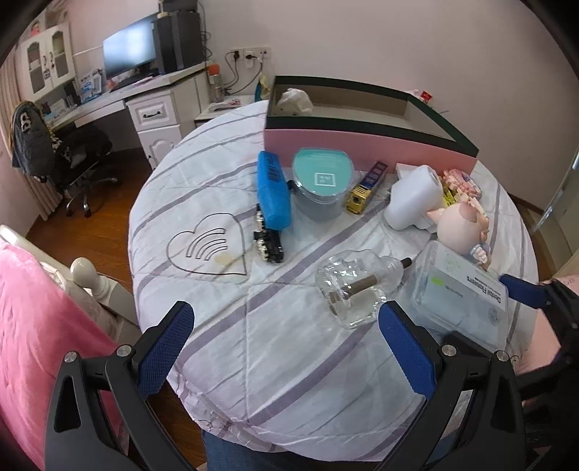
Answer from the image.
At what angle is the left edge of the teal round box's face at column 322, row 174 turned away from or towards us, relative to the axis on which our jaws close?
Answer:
Away by 2 degrees.
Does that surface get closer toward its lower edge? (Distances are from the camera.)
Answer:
Yes.
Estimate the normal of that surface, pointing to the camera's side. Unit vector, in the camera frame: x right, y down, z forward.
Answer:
x=0.00, y=-0.58, z=-0.82
